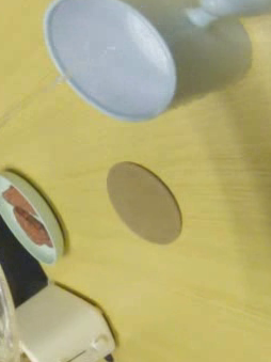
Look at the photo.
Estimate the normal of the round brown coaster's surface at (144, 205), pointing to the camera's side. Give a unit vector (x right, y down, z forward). (-0.71, 0.45, -0.54)
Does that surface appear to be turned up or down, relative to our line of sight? Down.
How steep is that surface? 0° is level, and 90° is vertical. 1°.
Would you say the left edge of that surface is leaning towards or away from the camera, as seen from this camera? Away.
